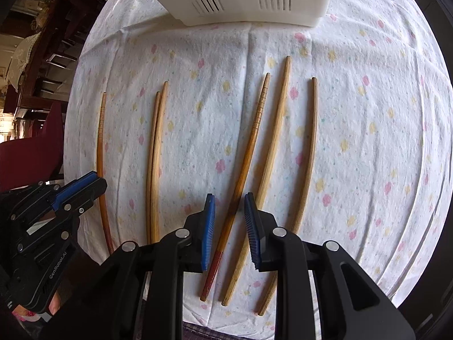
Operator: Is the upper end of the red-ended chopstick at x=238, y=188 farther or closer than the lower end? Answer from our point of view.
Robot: Closer
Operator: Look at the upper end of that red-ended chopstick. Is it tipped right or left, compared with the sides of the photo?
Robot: Right
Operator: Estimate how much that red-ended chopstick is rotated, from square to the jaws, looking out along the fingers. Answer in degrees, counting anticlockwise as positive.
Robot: -15
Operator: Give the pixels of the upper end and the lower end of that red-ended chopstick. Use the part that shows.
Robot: x=268, y=73 and x=202, y=301
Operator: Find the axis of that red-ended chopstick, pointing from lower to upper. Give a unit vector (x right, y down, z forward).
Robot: x=0.25, y=-0.95, z=-0.17
